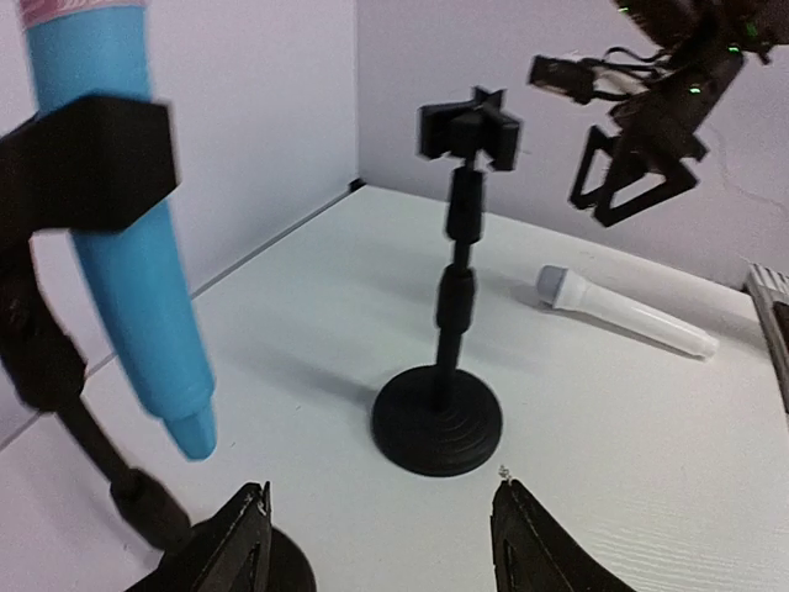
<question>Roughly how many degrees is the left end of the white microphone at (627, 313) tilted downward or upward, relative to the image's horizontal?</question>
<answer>Up by 22°</answer>
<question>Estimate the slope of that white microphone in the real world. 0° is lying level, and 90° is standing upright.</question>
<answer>6°</answer>
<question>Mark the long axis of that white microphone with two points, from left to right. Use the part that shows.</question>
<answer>(538, 278) and (716, 351)</answer>
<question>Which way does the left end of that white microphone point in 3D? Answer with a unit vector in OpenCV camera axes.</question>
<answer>[-0.89, -0.36, 0.29]</answer>
